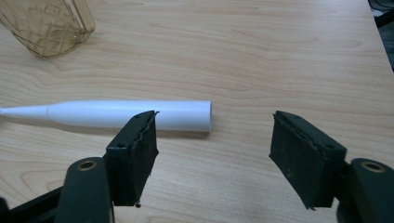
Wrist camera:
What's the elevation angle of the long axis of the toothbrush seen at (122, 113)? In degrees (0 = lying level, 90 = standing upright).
1 degree
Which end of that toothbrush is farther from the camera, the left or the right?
Left
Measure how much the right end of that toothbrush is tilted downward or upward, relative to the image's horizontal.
0 degrees
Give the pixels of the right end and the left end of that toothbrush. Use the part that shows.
(211, 113) and (0, 112)
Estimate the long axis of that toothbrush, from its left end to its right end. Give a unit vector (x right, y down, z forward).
x=0.99, y=0.00, z=-0.14
